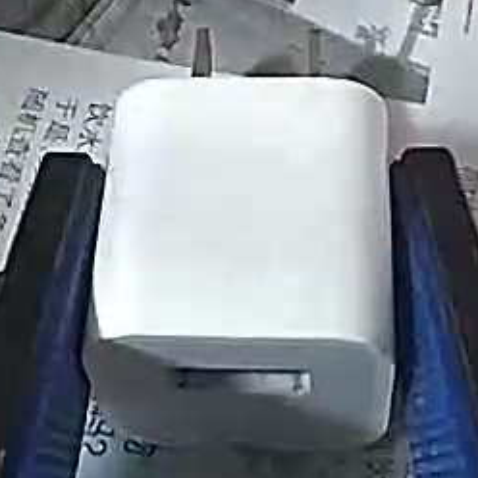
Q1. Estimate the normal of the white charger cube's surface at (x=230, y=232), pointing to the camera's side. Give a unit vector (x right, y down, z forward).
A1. (-0.09, -0.42, -0.91)

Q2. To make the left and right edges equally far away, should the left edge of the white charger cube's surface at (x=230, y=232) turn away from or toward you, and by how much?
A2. Turn it 6 degrees toward me.

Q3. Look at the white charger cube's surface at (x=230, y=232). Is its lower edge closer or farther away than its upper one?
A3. Closer.

